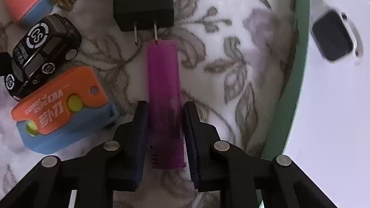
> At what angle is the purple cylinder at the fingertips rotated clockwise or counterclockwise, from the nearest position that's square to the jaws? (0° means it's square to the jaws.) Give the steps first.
Ends: upper (163,39); lower (166,170)
Axis, lower to upper (right, down, forward): (-0.04, -1.00, 0.04)
Fingers: (-0.10, -0.48, 0.87)
Result: 2 degrees CCW
